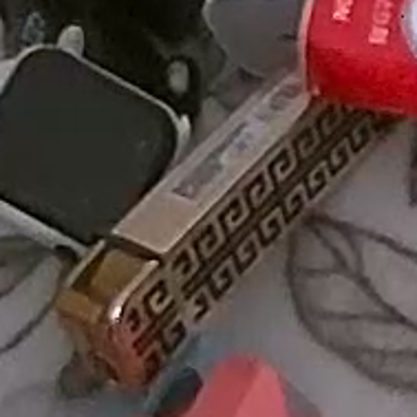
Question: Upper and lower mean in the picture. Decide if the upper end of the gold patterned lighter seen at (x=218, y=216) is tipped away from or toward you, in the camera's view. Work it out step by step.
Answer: Ends: upper (x=359, y=79); lower (x=82, y=358)
Axis, lower to upper (right, down, forward): (0.65, -0.61, 0.44)
Result: away from me

